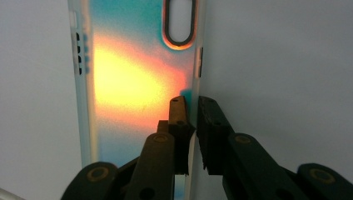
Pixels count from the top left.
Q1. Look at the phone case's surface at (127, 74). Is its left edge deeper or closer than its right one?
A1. Deeper

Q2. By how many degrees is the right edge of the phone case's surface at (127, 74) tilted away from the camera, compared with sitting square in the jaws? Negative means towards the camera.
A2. -10

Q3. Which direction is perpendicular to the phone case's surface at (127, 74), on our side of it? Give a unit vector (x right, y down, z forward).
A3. x=-0.17, y=0.24, z=-0.96

